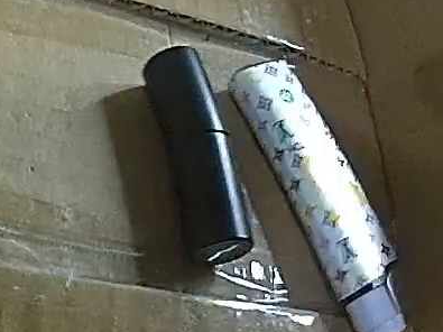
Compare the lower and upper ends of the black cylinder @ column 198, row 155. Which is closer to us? Lower
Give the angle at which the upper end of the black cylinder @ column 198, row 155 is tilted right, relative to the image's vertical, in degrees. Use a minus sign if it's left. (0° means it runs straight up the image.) -13
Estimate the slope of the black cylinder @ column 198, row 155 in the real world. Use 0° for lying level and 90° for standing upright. 1°
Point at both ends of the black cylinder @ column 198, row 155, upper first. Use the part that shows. column 169, row 47 and column 220, row 265
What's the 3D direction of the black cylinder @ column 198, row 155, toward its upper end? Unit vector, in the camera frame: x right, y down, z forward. (-0.23, -0.87, 0.43)
